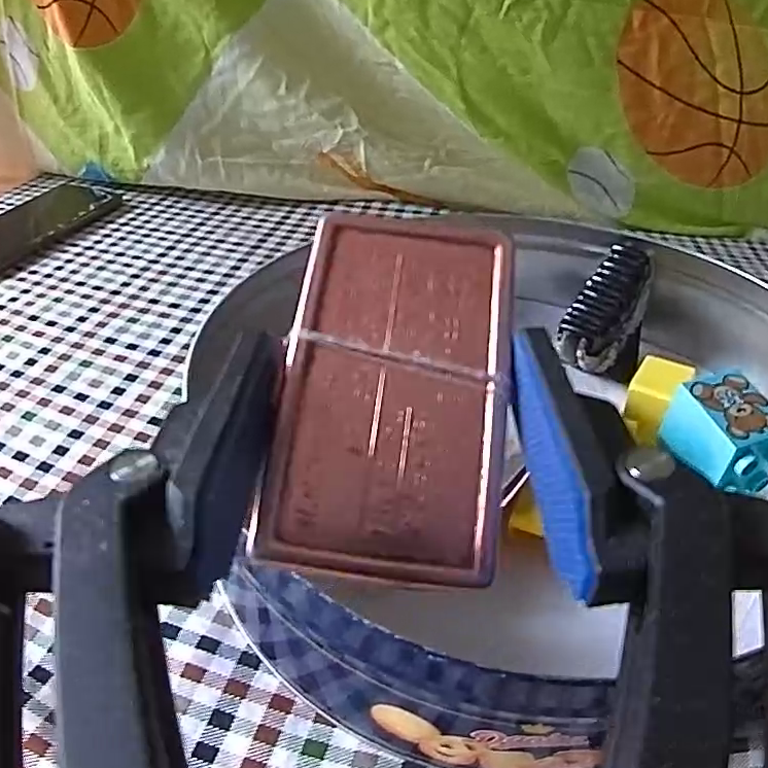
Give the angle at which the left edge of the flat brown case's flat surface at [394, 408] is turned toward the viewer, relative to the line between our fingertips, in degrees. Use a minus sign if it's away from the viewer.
4
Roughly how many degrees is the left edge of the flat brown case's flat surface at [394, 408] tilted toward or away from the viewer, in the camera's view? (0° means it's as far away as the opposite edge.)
5° toward the viewer
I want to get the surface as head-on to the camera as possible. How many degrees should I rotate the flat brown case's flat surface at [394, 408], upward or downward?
turn it 18° downward
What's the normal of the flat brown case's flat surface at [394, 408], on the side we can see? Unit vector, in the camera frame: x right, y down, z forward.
(0.07, -0.35, -0.94)
